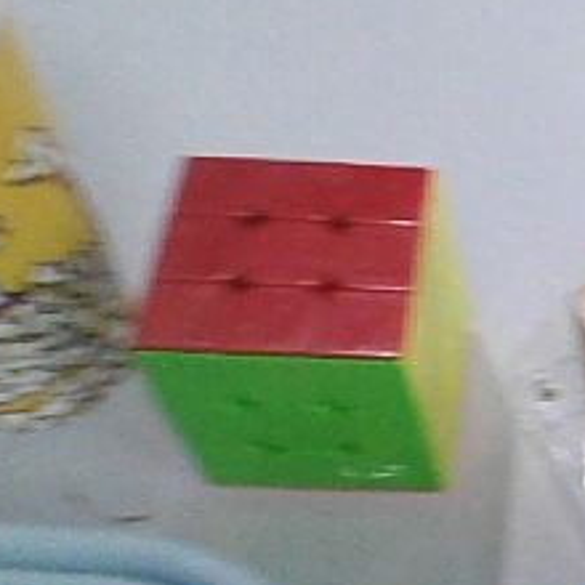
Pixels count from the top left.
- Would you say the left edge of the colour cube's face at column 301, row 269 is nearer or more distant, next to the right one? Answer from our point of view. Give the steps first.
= Normal (right, down, forward): x=-0.19, y=-0.61, z=-0.77
Result: more distant
